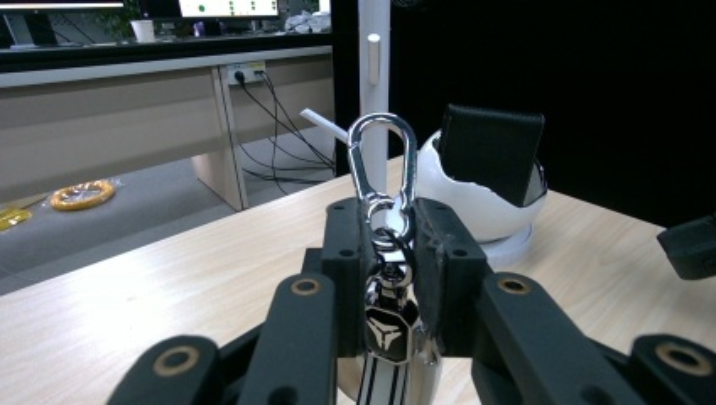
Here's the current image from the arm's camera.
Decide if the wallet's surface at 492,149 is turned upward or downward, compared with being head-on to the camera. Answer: Down
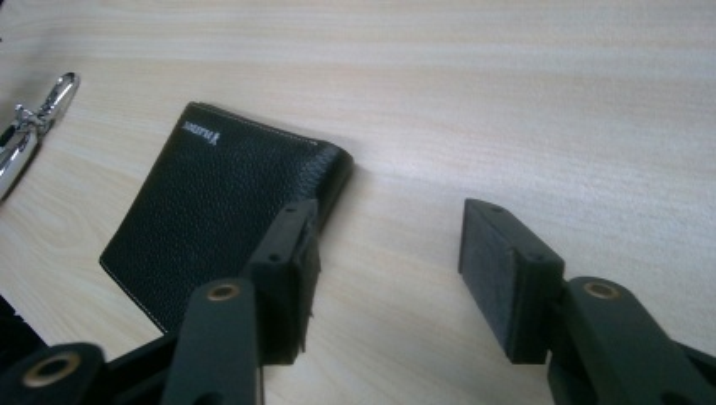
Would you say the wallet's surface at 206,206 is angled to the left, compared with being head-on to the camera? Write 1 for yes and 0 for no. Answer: 1
